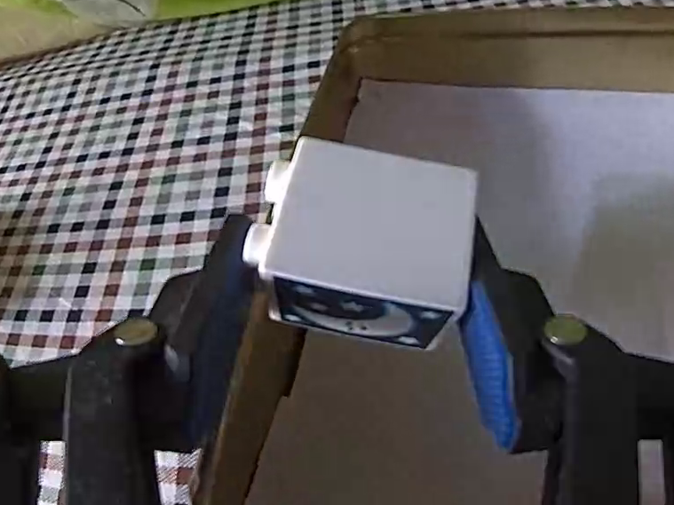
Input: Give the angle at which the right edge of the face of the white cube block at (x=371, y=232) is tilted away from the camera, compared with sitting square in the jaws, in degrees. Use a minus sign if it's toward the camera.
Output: 2
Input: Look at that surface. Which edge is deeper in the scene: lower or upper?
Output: upper
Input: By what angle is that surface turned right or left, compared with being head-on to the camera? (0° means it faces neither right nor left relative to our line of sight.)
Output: right by 5 deg
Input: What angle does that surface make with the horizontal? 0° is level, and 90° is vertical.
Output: 18 deg
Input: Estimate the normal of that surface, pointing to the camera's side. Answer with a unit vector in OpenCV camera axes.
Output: [0.03, -0.40, -0.92]
